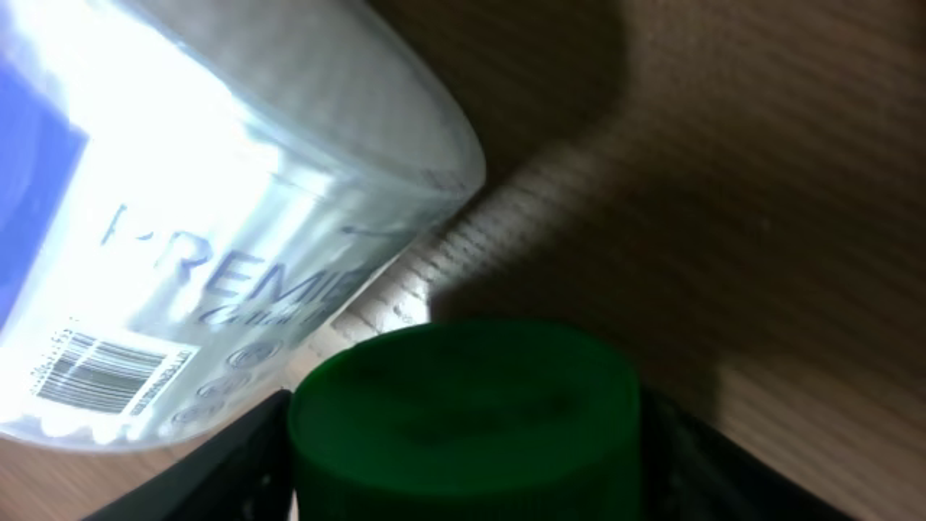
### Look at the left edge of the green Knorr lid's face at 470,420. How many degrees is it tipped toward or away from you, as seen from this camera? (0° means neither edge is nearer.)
2° away from me

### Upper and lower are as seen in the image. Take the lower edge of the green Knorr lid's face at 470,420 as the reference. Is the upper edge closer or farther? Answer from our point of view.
farther

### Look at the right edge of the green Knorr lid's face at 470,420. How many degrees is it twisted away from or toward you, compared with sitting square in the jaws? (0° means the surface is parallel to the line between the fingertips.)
2° toward me

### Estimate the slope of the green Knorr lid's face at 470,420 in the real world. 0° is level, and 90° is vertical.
82°

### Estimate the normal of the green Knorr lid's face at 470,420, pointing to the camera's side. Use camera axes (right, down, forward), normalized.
(-0.03, -0.93, -0.37)

